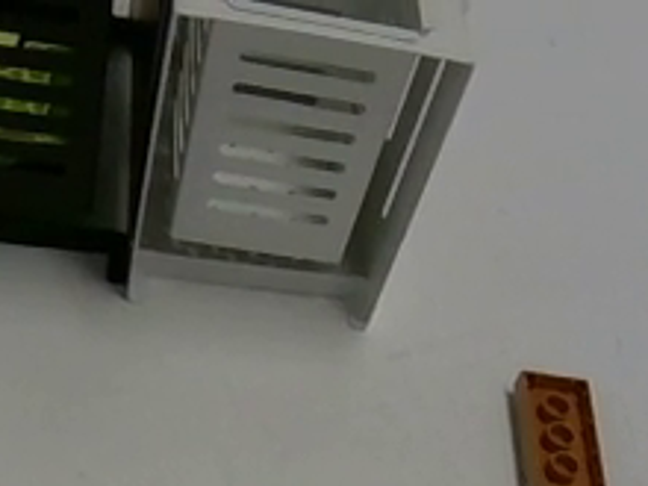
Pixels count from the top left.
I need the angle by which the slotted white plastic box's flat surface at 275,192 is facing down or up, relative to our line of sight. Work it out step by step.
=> Normal (right, down, forward): [0.05, 0.72, -0.70]
Result: 44° down.
